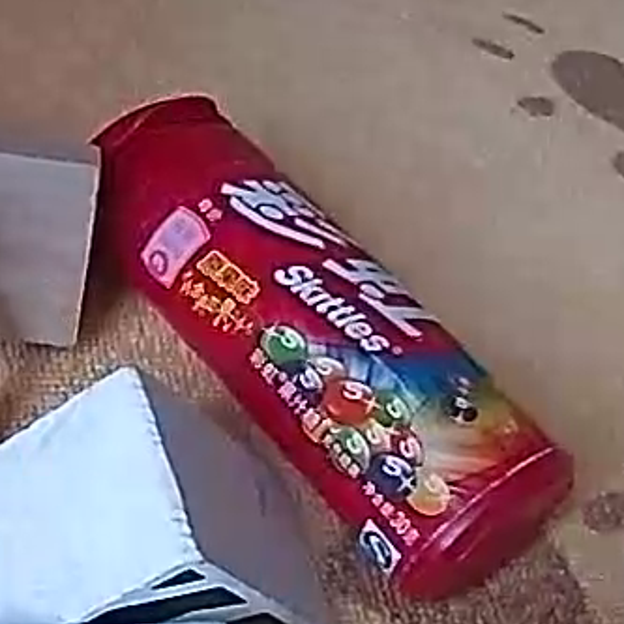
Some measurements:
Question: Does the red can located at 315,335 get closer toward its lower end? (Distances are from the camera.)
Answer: Yes

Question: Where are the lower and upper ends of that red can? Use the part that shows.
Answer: 510,558 and 111,121

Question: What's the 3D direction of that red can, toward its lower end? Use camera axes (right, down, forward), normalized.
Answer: x=0.62, y=0.67, z=-0.41

